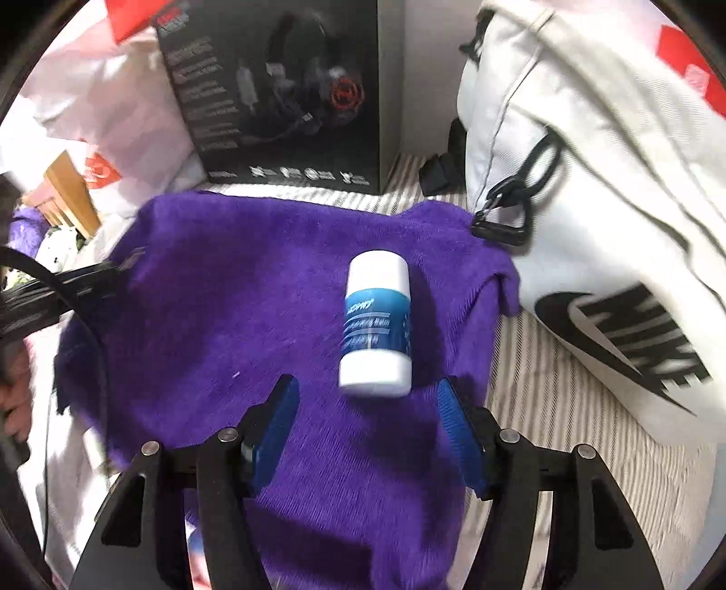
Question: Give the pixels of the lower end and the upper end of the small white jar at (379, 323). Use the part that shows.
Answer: (376, 396) and (381, 250)

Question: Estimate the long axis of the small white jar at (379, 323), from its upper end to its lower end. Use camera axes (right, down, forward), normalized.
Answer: (-0.06, 0.85, -0.52)

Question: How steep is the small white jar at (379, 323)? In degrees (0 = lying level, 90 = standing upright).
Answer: 2 degrees

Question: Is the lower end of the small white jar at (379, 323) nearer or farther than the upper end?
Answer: Nearer

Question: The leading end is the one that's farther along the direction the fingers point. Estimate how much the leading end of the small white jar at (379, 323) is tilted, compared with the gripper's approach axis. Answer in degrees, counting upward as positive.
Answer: 47

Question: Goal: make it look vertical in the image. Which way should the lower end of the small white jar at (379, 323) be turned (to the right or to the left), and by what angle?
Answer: Turn it right by 2 degrees

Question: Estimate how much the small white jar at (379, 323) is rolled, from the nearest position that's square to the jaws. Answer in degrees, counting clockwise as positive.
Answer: 4

